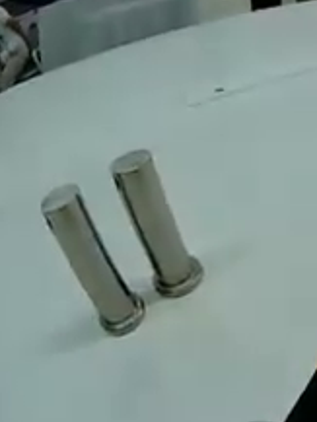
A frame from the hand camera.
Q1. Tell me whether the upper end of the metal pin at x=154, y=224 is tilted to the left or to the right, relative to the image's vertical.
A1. Left.

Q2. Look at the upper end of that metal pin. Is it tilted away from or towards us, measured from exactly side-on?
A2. Towards.

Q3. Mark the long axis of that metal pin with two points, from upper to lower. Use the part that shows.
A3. x=129, y=152 and x=185, y=293

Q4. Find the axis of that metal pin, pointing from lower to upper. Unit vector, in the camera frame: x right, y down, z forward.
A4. (-0.32, -0.82, -0.48)

